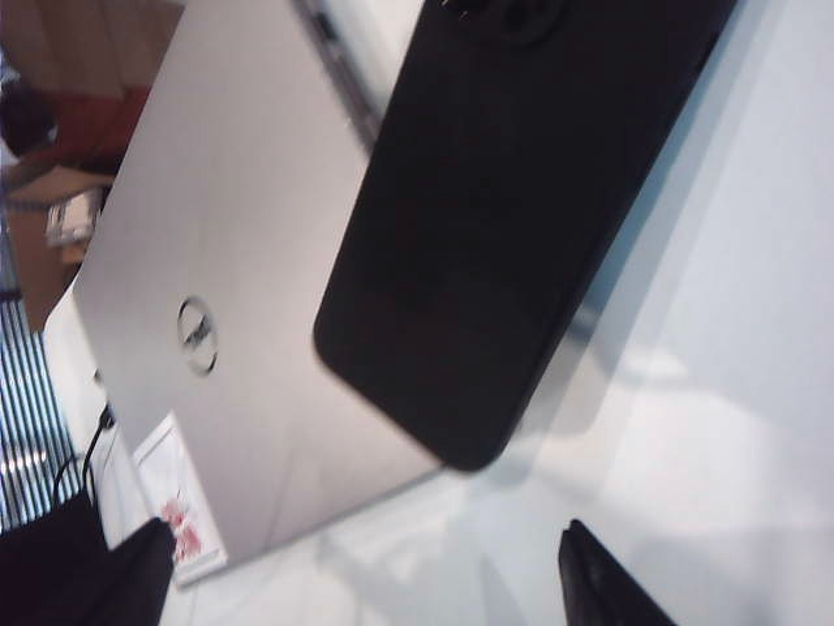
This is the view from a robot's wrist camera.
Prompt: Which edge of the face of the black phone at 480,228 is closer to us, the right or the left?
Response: right

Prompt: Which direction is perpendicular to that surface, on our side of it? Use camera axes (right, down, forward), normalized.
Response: [-0.55, 0.10, -0.83]

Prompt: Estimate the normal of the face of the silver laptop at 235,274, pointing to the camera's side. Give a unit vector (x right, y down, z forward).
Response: [-0.69, 0.17, -0.71]

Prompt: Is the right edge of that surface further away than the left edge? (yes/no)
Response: no

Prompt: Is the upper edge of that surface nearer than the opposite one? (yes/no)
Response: yes

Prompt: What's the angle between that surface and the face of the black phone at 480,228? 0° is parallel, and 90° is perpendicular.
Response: 11°

